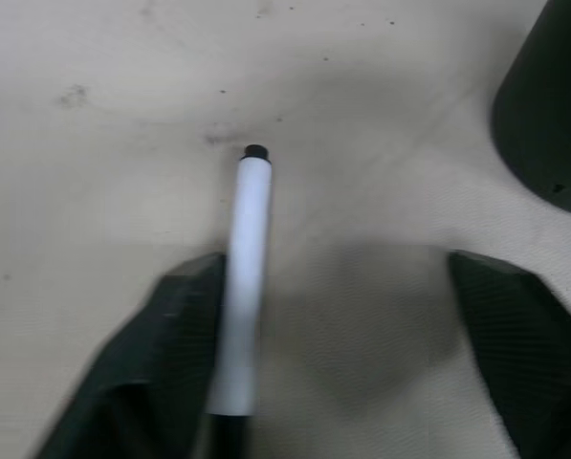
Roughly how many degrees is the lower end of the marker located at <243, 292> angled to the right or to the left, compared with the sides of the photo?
6 degrees to the left

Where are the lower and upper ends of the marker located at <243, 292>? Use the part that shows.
<225, 458> and <259, 145>

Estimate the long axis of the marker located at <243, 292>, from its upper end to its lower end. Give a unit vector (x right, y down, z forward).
x=-0.08, y=0.96, z=-0.28

